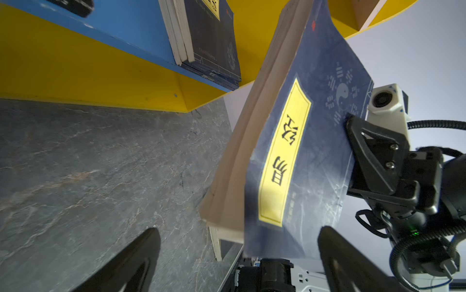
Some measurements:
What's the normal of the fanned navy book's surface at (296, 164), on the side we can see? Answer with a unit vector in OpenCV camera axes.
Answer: x=0.58, y=-0.04, z=-0.81
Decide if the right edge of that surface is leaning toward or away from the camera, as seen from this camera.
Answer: Away.
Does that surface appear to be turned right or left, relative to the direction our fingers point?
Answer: Right.
